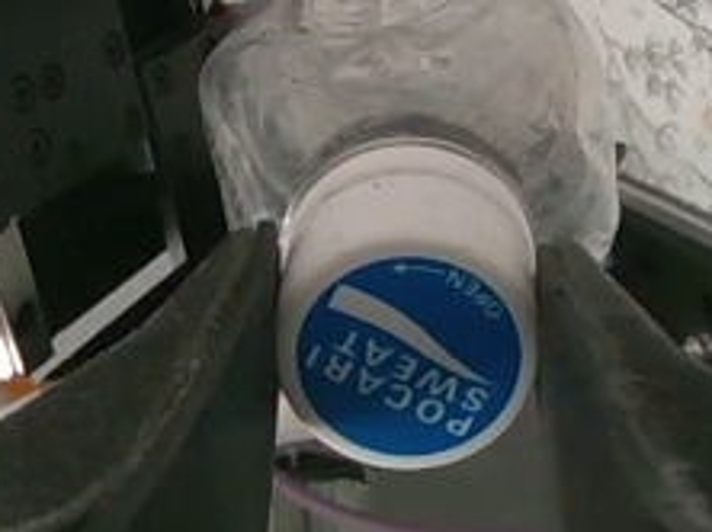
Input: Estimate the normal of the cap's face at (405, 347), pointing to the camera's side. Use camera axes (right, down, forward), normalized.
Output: [-0.06, 0.40, -0.92]
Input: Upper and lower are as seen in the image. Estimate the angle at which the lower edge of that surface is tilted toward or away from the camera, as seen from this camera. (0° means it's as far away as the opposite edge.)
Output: Away from the camera by 27 degrees.
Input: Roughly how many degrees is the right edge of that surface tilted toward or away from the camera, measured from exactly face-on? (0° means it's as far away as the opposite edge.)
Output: Toward the camera by 1 degree.
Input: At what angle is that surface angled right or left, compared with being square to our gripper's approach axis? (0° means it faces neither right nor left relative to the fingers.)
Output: 0 degrees.
